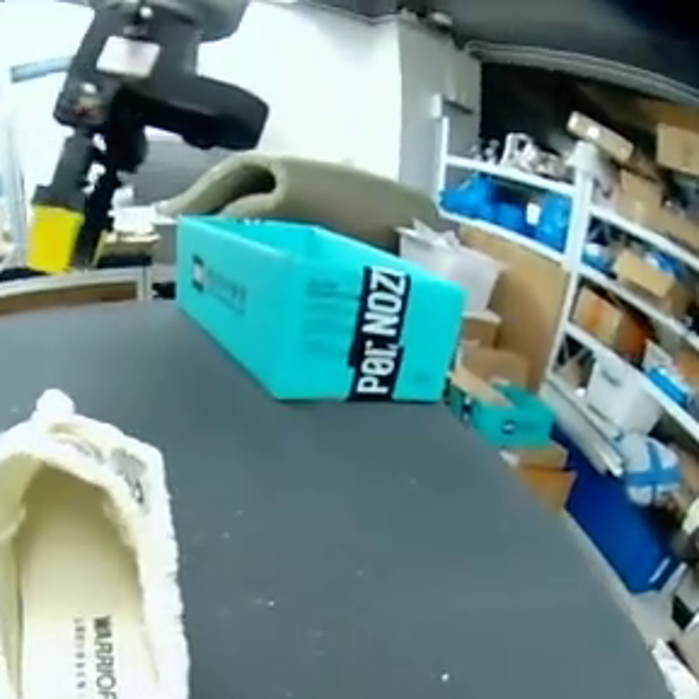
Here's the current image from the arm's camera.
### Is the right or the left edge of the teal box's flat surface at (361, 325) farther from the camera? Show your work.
Normal (right, down, forward): [0.51, 0.37, -0.78]
Result: The right edge.

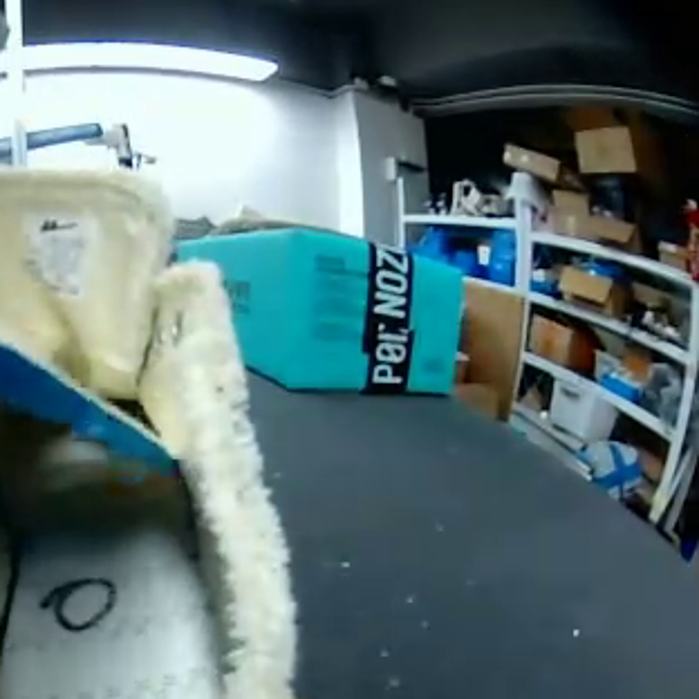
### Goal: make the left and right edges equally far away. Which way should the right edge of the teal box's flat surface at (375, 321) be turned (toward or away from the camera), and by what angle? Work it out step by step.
Normal (right, down, forward): [0.58, 0.20, -0.79]
Result: Turn it toward the camera by 40°.

